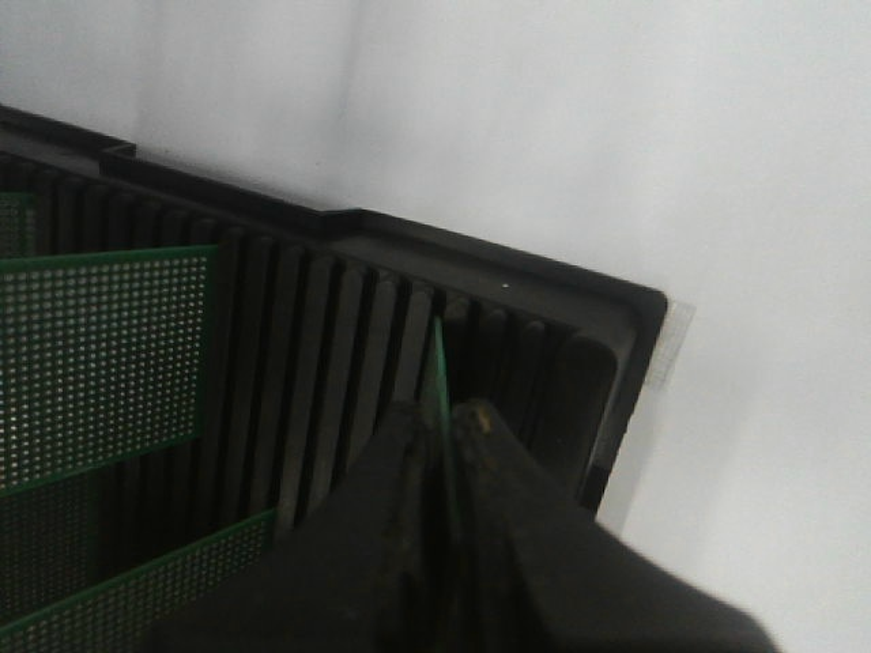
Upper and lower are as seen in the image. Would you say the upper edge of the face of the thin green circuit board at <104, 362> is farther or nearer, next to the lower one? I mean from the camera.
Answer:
Nearer
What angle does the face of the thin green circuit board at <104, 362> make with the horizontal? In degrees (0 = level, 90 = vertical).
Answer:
67°
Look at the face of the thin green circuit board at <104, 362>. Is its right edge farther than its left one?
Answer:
Yep
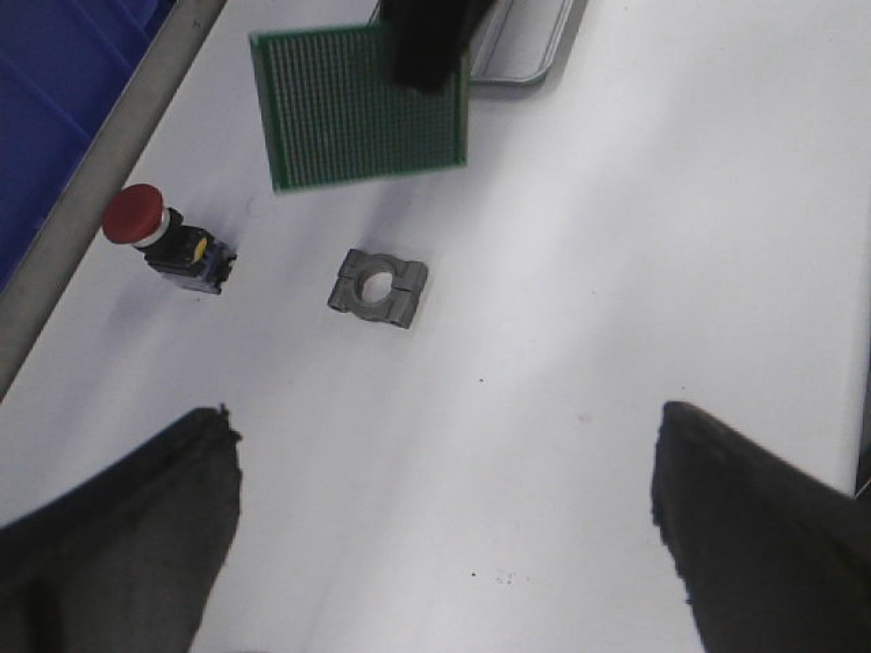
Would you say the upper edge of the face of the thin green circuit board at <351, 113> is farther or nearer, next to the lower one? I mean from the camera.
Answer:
Nearer
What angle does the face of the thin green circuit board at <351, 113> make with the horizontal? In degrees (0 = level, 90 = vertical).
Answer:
66°
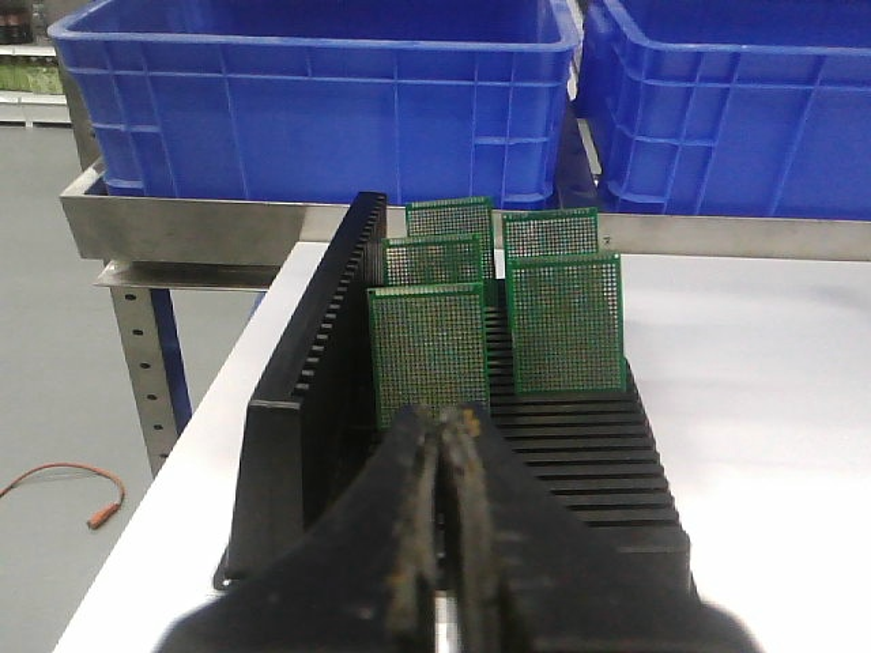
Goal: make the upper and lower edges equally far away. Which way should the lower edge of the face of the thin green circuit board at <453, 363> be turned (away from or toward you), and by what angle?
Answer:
Turn it 20° toward me
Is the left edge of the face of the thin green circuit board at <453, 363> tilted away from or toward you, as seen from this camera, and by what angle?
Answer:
1° away
